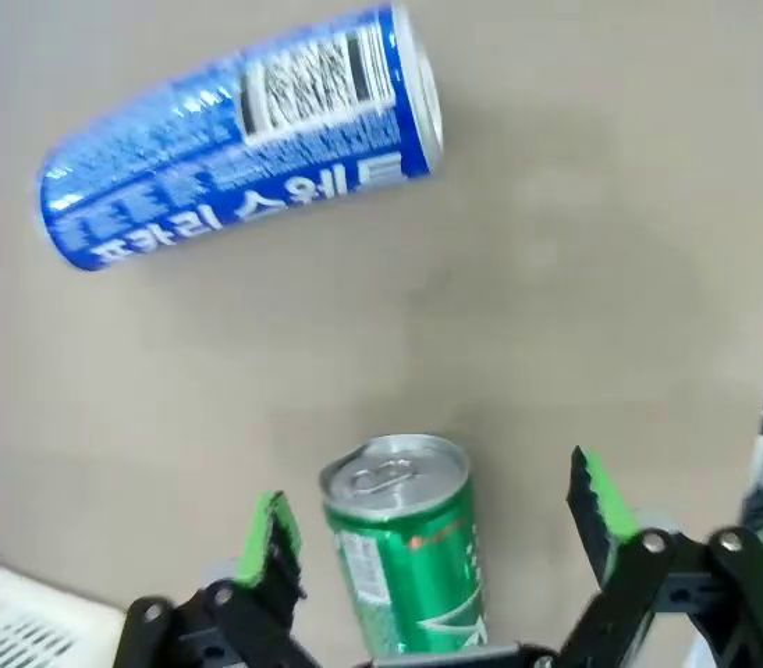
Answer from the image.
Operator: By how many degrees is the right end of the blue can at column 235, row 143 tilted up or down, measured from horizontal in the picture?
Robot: up by 20 deg
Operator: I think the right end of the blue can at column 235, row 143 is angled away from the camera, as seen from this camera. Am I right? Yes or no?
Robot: no
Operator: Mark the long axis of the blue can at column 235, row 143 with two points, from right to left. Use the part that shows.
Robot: column 436, row 88 and column 45, row 227
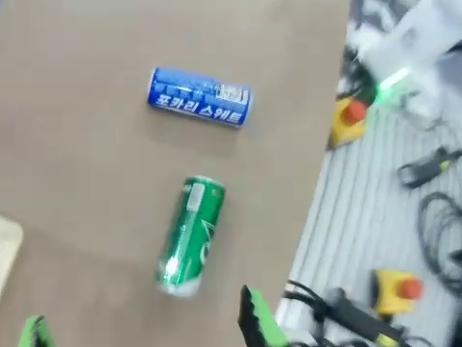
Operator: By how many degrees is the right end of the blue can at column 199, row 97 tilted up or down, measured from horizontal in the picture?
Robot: down by 15 deg
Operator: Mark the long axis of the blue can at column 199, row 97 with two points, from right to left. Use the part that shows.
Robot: column 249, row 111 and column 149, row 84
